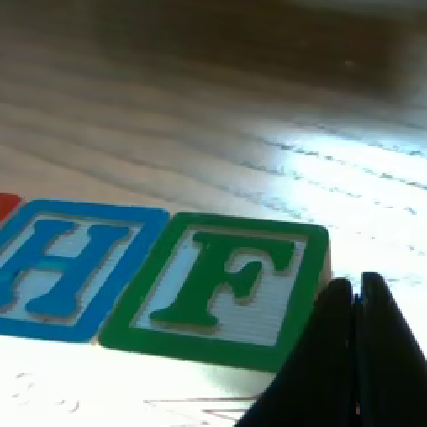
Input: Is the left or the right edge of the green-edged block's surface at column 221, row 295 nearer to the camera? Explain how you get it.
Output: Normal (right, down, forward): (-0.17, -0.75, -0.64)
Result: the right edge
